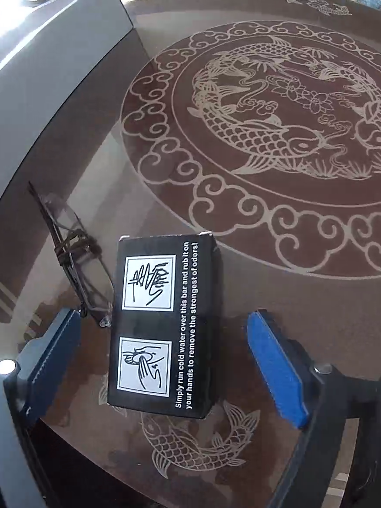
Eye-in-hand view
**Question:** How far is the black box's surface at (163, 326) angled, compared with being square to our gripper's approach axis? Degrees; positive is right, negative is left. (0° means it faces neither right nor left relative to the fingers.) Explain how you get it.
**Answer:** Normal (right, down, forward): [-0.24, -0.29, -0.93]
Fingers: [-0.10, -0.30, 0.95]
Result: -24

